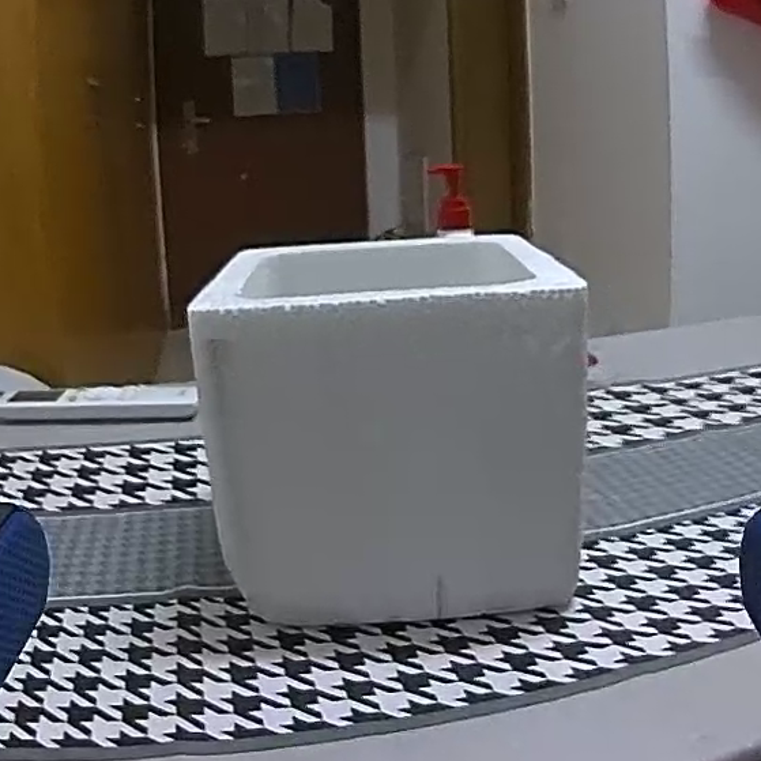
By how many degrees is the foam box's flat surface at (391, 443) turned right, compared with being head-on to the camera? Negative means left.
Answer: 3
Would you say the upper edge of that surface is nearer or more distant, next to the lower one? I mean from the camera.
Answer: Nearer
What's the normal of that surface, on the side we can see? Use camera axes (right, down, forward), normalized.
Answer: (0.04, 0.29, -0.96)
